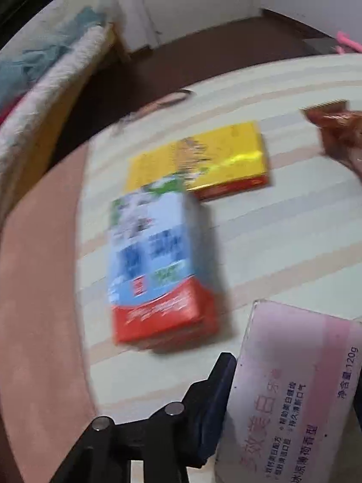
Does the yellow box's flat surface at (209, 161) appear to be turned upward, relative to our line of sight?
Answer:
Yes.
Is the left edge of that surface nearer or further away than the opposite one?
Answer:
Further away.
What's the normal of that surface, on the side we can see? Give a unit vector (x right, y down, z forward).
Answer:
(-0.41, -0.39, -0.83)
